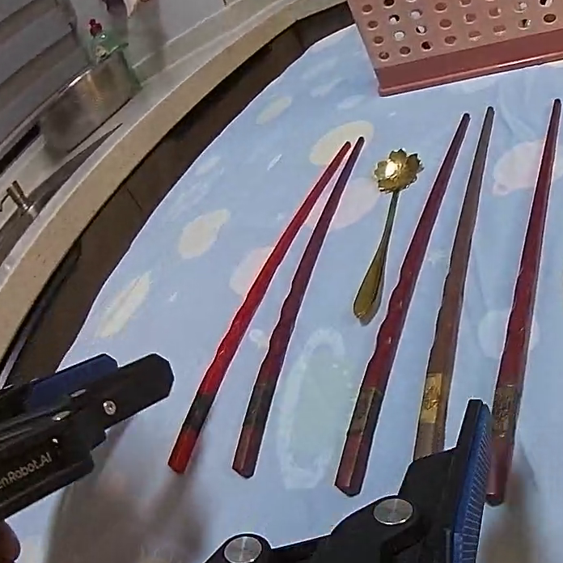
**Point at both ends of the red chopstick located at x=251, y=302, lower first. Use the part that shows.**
x=175, y=471 and x=349, y=143

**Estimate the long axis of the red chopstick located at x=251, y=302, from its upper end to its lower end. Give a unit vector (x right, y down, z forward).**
(-0.42, 0.75, -0.51)

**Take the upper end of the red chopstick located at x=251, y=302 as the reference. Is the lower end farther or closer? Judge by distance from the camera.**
closer

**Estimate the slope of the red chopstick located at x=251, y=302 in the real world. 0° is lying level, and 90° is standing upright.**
1°

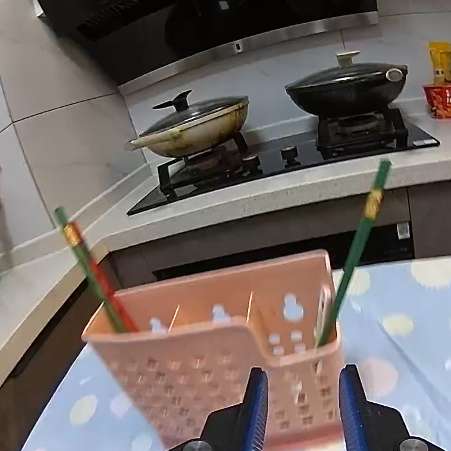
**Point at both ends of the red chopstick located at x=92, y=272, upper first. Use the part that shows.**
x=59, y=207 and x=129, y=335

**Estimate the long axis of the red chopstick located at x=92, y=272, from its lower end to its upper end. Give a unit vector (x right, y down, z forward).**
(-0.48, -0.88, -0.01)

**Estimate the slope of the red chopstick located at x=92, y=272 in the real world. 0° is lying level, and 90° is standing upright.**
68°

